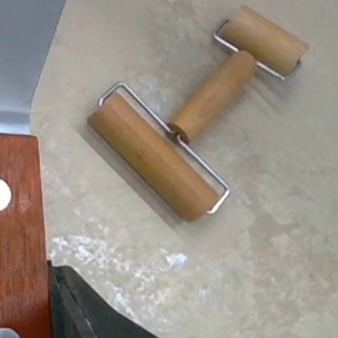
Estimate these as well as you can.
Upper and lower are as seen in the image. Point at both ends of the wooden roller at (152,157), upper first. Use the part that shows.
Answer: (100,105) and (206,212)
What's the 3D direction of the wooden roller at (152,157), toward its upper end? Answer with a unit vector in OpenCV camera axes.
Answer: x=-0.69, y=-0.72, z=-0.12
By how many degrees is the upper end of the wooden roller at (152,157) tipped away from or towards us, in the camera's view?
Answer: Towards by 6 deg.
